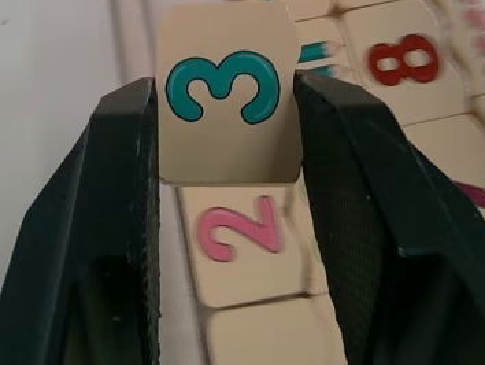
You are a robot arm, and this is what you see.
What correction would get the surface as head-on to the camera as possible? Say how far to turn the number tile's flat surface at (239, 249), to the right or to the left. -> turn it right by 1°
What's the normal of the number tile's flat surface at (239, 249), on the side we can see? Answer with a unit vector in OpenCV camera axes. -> (-0.01, -0.07, -1.00)
